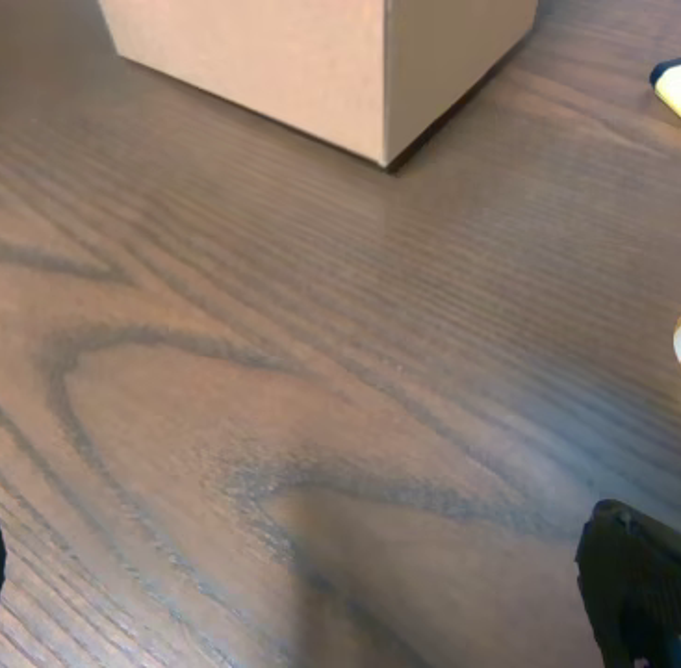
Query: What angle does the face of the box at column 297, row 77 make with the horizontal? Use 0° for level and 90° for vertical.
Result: 90°
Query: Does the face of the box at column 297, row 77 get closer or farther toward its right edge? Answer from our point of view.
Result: Closer
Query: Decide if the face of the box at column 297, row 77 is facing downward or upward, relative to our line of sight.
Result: Downward
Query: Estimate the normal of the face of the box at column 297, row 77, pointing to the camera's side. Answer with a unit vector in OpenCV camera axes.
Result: x=-0.56, y=0.70, z=-0.45
